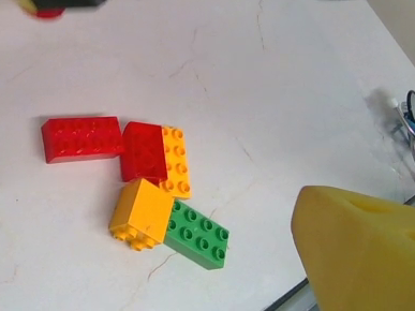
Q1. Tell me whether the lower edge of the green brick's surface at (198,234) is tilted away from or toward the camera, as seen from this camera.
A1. toward the camera

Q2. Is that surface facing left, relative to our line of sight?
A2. no

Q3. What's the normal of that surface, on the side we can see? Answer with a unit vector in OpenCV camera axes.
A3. x=0.63, y=-0.25, z=-0.73

